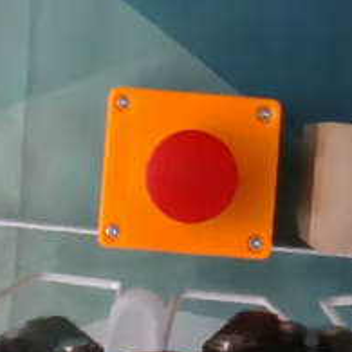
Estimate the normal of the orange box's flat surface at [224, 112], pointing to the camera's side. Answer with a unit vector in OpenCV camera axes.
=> x=0.01, y=0.06, z=-1.00
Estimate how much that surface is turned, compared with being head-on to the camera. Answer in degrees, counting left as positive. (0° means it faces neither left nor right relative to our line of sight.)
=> -4
